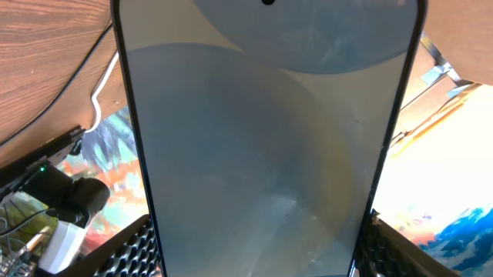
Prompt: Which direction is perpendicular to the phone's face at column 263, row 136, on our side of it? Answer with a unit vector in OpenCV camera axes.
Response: x=-0.07, y=0.38, z=-0.92

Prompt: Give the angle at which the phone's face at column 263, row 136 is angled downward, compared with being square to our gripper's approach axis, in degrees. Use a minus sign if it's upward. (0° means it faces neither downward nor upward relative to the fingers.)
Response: -4

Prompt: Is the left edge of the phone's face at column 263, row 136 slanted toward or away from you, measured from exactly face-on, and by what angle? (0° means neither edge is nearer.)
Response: 0°

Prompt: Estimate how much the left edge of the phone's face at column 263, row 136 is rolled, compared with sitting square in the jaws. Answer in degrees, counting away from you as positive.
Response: 4

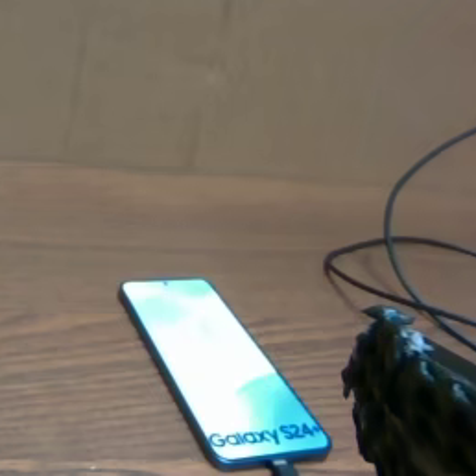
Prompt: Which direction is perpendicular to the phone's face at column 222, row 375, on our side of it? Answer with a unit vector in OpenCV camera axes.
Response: x=0.25, y=-0.85, z=-0.47

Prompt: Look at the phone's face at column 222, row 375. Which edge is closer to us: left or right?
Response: left

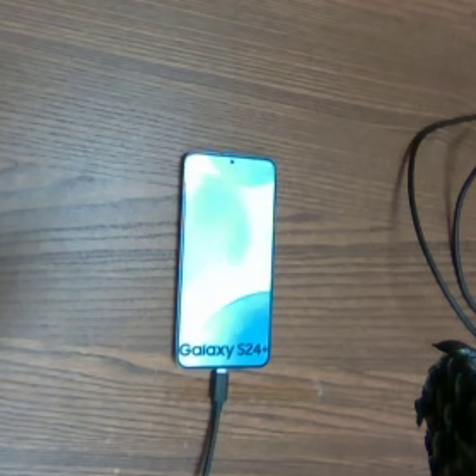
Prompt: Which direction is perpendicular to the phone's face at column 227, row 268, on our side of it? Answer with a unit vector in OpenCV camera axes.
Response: x=0.43, y=0.02, z=-0.90

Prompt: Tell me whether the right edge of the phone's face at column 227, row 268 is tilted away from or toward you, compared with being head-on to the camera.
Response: away

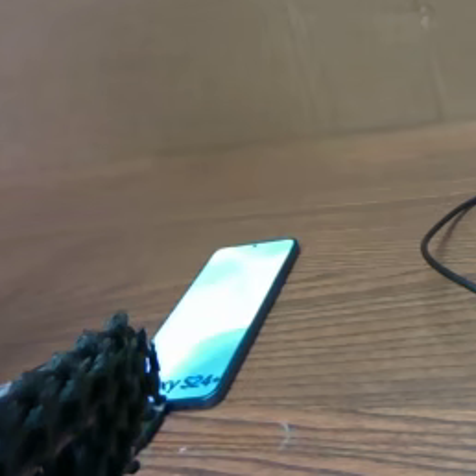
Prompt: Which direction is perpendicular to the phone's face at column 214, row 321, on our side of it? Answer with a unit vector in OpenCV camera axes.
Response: x=-0.38, y=-0.81, z=-0.44

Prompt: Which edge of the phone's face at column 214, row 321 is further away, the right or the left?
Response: left

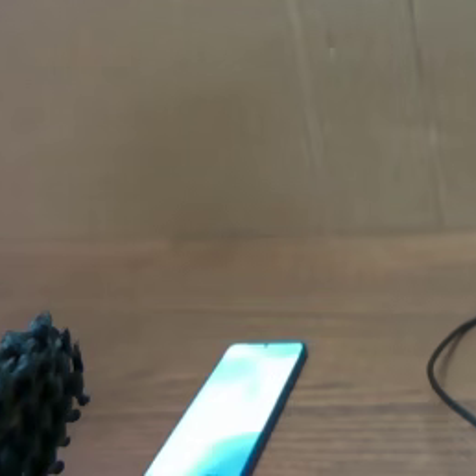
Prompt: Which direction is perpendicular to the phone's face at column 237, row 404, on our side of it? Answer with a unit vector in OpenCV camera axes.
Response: x=-0.28, y=-0.88, z=-0.39

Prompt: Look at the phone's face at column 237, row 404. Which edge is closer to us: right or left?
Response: right

